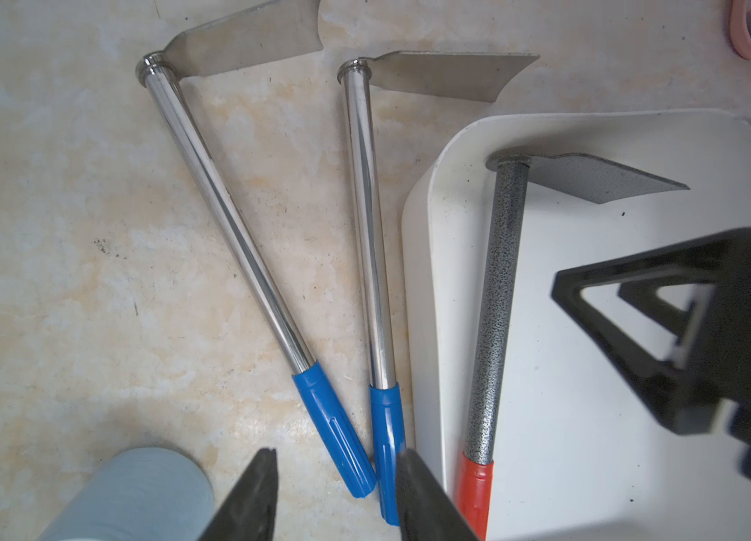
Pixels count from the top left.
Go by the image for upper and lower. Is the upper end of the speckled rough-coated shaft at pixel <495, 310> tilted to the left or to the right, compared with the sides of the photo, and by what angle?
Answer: 7 degrees to the right
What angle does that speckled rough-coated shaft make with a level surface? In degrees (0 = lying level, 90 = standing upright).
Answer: 4 degrees
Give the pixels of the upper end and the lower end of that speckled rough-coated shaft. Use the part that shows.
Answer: <514, 161> and <476, 462>
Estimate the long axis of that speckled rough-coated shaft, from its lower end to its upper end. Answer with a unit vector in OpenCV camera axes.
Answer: (0.09, -0.99, -0.06)
